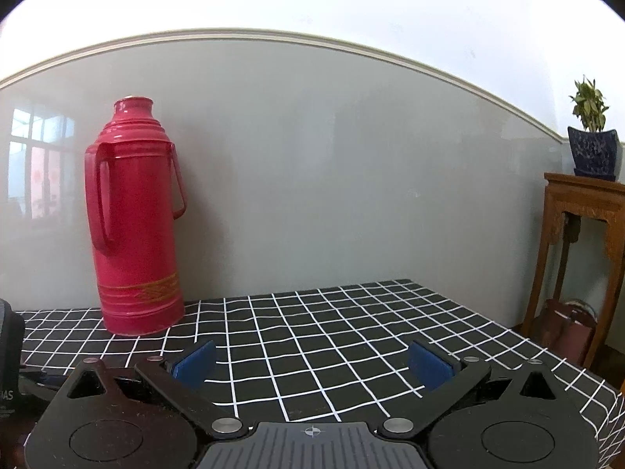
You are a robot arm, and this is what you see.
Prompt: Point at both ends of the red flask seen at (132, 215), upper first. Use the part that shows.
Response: (136, 96) and (148, 333)

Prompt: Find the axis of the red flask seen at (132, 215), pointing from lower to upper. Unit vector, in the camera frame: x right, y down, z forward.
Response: (0.03, -0.99, -0.16)

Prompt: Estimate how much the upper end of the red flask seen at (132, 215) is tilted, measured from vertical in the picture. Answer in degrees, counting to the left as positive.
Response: 3

